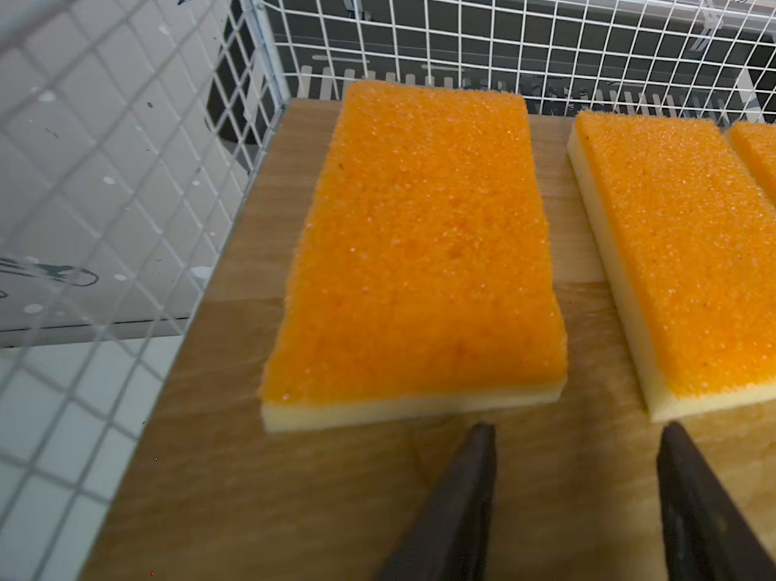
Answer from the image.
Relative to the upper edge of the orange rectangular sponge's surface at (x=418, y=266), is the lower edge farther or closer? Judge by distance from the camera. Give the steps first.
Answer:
Normal (right, down, forward): x=-0.12, y=-0.55, z=-0.83
Result: closer
